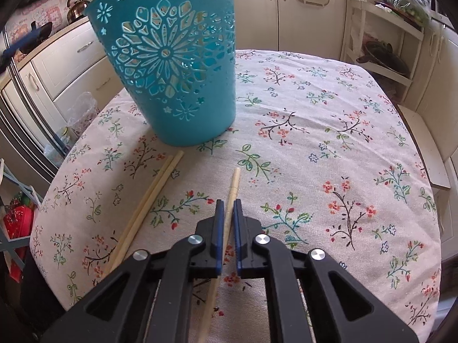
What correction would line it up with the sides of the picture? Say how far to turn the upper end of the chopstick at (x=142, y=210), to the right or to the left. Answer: Turn it 30 degrees left.
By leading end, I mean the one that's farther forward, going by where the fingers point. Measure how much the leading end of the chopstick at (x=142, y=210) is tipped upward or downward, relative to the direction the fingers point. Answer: 40 degrees up.
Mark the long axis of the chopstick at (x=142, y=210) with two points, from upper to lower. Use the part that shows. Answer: (x=180, y=149) and (x=110, y=272)
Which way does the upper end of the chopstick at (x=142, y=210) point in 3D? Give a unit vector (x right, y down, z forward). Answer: [0.37, -0.79, 0.49]
